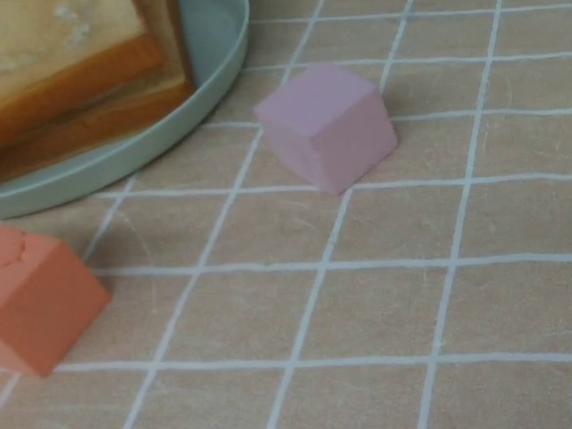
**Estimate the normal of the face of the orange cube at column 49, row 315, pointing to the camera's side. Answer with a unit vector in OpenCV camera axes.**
[0.79, 0.19, -0.58]

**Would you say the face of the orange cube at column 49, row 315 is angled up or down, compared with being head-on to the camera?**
Down.

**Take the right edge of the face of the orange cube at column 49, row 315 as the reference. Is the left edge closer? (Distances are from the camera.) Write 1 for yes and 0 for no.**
1

